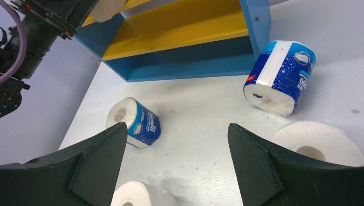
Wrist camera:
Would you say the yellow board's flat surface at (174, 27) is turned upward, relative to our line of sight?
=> Yes
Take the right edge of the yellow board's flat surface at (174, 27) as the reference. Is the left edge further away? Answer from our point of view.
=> Yes
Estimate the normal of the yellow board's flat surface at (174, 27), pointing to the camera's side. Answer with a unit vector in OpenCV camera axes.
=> [-0.47, -0.48, -0.74]
